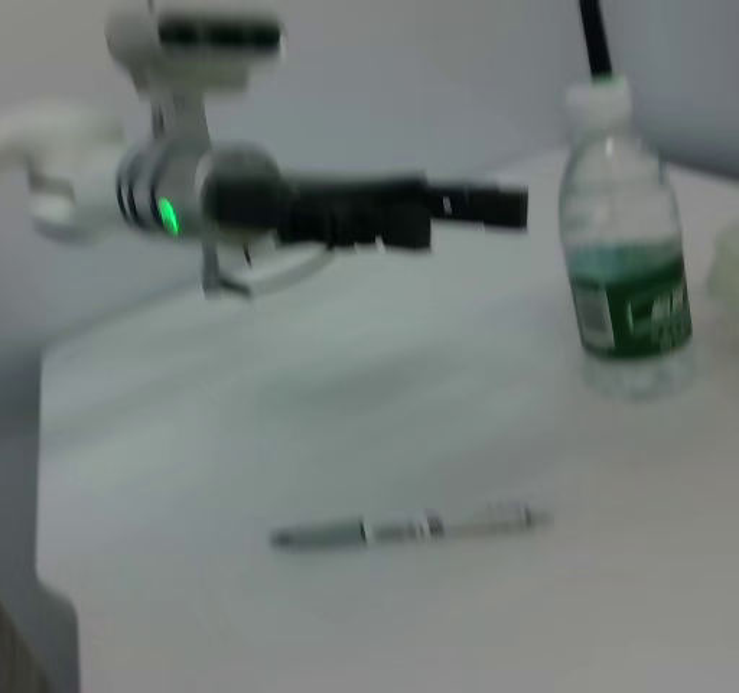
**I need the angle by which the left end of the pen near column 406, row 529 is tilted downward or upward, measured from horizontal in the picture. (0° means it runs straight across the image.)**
5° downward

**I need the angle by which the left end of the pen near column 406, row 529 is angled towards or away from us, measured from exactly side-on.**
12° away from us

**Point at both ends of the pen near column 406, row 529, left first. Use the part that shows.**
column 271, row 541 and column 546, row 518

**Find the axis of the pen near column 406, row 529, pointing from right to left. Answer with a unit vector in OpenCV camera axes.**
(-0.97, 0.15, 0.21)

